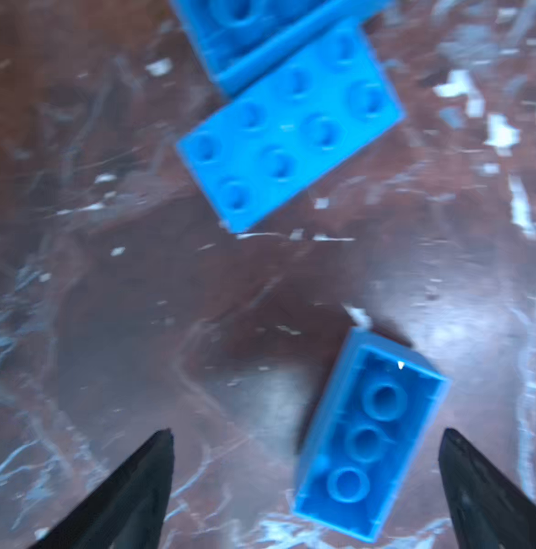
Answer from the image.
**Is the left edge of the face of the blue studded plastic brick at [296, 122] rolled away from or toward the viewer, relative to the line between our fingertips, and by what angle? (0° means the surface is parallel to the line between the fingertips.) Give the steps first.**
Normal (right, down, forward): [-0.10, 0.16, -0.98]
Line between the fingertips: [0.99, 0.00, -0.11]
Result: 0 degrees

